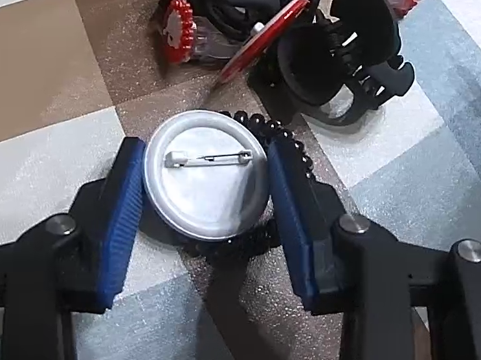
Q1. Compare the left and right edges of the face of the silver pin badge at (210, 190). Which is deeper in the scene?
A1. Right.

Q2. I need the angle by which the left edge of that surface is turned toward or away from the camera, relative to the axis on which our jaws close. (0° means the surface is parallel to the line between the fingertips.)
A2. Toward by 8°.

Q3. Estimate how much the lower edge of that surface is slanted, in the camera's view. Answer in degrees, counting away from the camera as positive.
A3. -1

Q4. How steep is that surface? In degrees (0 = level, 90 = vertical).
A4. 14°.

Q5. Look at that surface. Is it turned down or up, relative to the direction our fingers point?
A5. Up.

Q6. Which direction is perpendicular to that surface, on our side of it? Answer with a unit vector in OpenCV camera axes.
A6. [0.23, -0.05, -0.97]

